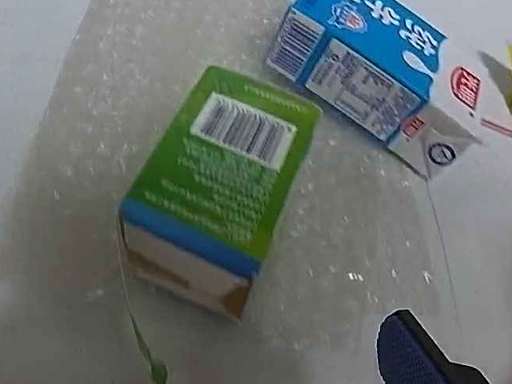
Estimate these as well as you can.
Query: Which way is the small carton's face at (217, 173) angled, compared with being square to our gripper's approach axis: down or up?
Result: up
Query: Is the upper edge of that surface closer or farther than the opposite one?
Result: farther
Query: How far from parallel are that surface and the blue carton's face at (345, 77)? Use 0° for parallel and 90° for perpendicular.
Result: 88°
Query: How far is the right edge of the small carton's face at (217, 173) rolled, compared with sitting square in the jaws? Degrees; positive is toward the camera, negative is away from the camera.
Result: -5
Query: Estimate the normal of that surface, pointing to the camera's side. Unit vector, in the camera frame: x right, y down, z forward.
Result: (0.23, -0.48, -0.84)
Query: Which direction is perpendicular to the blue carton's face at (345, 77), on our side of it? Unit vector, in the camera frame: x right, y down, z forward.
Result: (-0.46, 0.68, -0.57)
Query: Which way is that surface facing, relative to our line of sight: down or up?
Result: down
